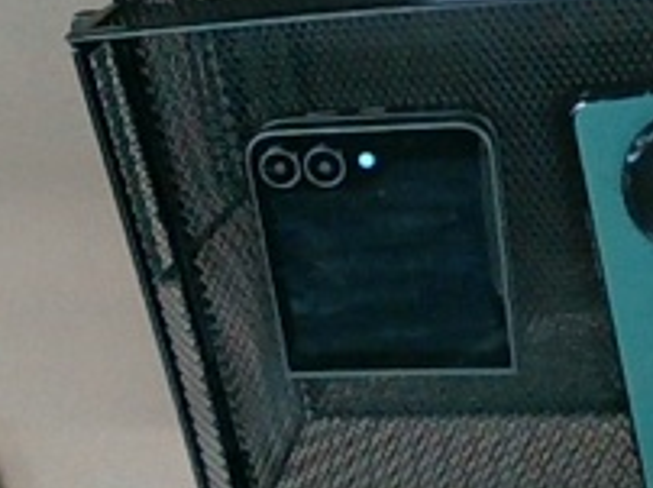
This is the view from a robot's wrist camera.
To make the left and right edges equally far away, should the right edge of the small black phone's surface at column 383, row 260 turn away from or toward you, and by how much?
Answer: Turn it away from me by 15 deg.
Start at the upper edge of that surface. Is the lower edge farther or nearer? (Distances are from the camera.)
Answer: Farther.
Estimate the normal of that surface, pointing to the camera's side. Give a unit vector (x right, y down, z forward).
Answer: [-0.26, 0.46, -0.85]
